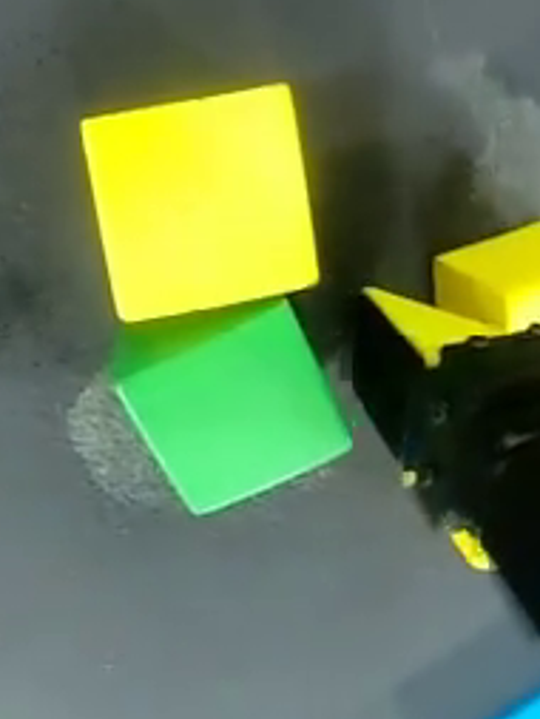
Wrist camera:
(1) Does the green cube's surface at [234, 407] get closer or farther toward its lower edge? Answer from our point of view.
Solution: Farther.
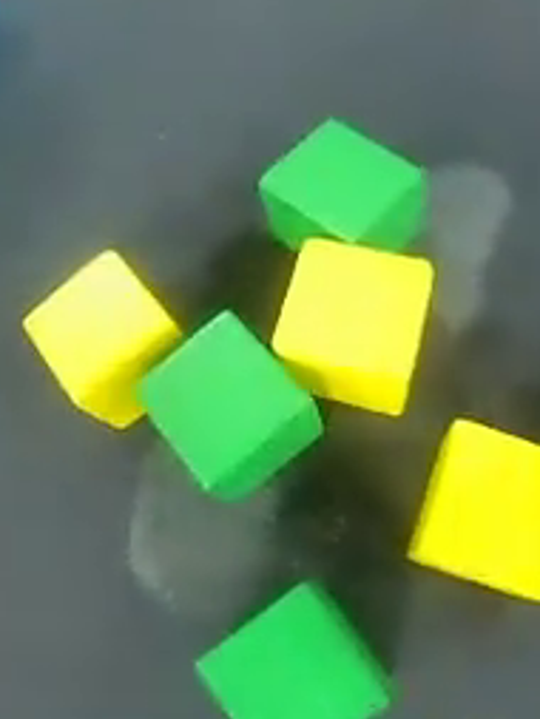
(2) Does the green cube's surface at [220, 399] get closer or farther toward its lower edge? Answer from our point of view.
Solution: Closer.
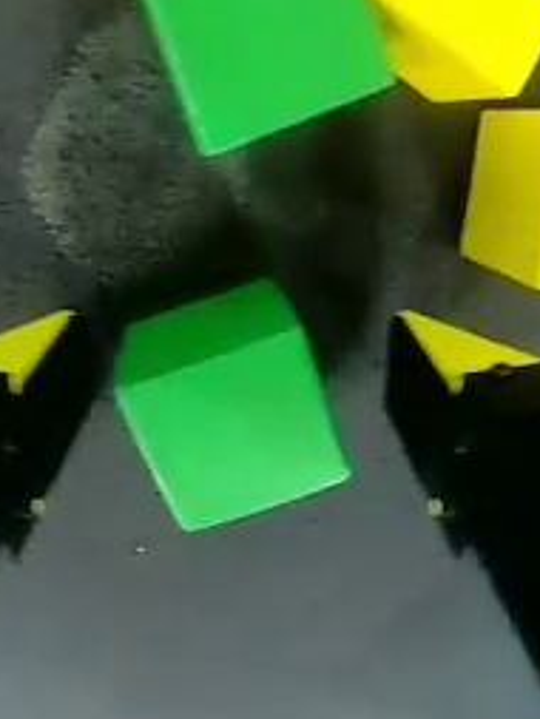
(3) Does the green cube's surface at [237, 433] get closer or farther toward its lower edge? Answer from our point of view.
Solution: Farther.
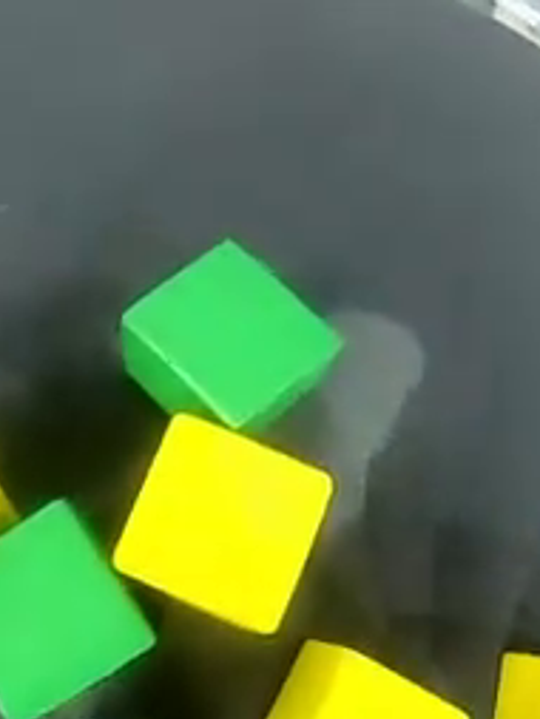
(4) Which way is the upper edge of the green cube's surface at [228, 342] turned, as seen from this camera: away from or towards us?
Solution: Away.
